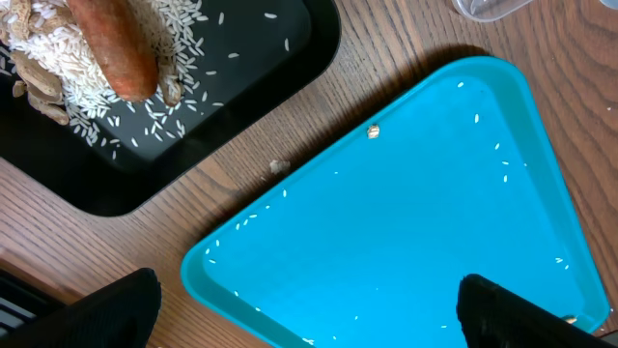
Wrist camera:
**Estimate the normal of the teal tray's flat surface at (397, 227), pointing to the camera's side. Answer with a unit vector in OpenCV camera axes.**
[0.10, 0.50, -0.86]

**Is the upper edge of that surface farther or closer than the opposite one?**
closer

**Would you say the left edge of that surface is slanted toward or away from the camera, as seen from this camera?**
toward the camera

